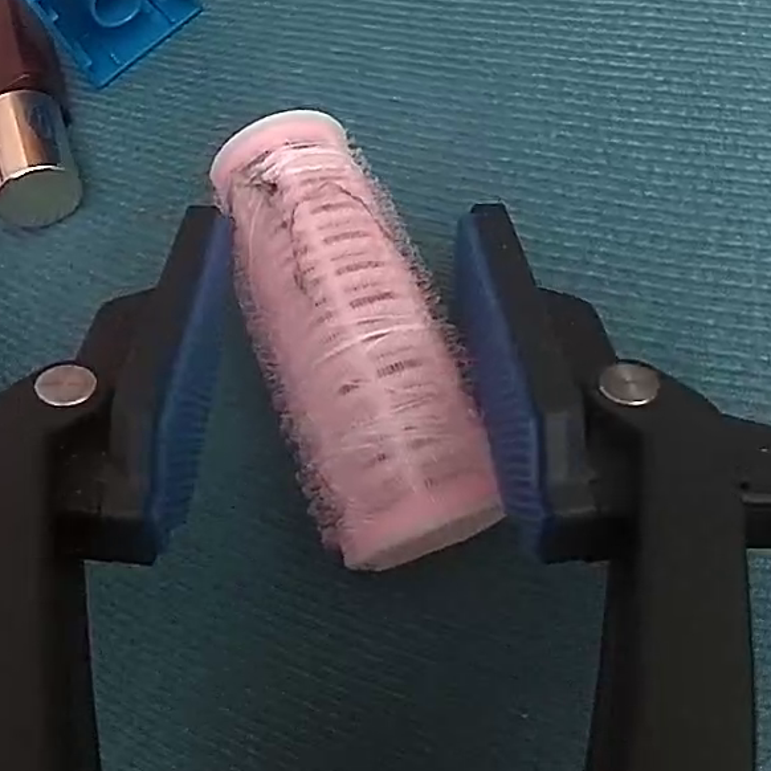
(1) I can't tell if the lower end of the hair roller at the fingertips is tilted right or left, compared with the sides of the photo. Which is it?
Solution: right
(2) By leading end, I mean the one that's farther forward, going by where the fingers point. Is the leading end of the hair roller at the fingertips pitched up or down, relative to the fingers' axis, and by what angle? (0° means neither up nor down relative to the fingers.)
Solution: 33 deg up
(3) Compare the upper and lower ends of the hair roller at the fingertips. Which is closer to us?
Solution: lower
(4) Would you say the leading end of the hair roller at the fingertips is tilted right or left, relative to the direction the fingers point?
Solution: left
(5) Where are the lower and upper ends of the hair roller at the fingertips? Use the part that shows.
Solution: x=425, y=557 and x=279, y=113
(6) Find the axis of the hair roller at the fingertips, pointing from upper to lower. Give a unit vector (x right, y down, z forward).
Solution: [0.31, 0.92, -0.25]
